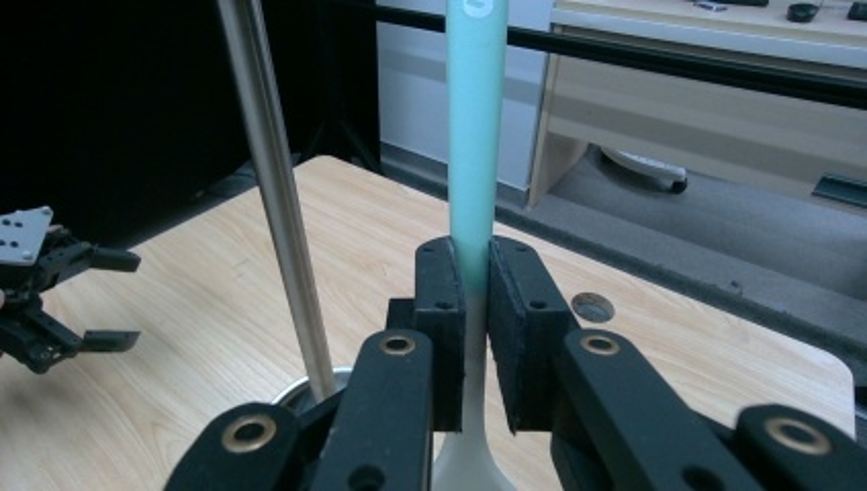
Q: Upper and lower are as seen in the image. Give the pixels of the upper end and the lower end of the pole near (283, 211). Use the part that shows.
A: (236, 0) and (326, 399)
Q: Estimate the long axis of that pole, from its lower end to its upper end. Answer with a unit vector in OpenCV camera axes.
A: (0.01, -0.79, -0.61)
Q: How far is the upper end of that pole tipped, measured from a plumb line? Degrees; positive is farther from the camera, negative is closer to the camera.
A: 0
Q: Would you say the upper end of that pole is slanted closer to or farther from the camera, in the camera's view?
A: Closer
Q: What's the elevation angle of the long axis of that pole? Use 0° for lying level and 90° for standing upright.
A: 90 deg
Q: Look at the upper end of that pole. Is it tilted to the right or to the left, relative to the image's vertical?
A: Left
